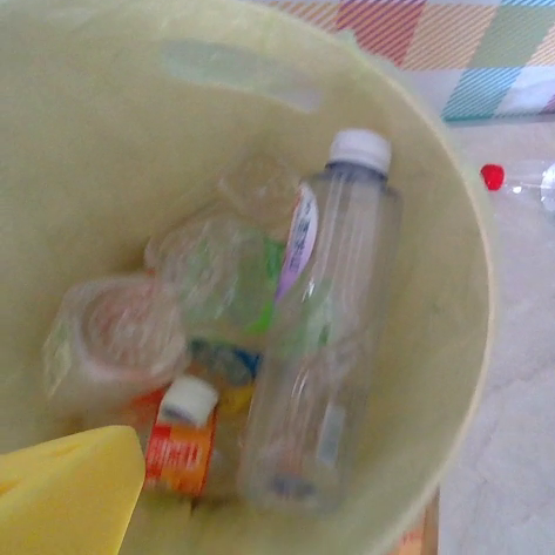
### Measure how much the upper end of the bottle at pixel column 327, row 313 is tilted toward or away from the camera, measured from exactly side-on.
1° away.

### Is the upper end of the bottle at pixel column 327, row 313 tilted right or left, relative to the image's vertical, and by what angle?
11° right.

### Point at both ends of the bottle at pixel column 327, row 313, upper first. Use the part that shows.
column 364, row 129 and column 289, row 510

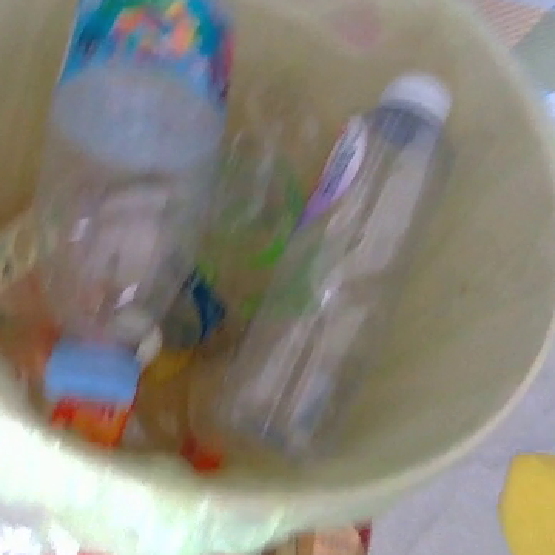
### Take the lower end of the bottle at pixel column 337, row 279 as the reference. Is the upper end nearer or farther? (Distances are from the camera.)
Farther.

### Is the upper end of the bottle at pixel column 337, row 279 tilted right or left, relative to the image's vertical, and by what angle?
26° right.

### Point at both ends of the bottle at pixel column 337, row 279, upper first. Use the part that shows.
column 433, row 77 and column 245, row 470

